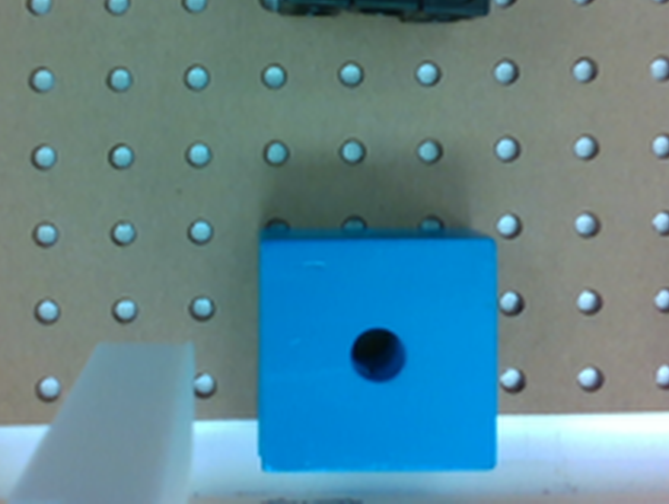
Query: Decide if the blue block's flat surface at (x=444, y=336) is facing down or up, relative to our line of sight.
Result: Down.
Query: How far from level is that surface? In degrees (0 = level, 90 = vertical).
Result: 1 deg.
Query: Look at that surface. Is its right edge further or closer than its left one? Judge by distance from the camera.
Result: Further.
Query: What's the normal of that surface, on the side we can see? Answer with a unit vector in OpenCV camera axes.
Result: (0.10, 0.15, -0.98)
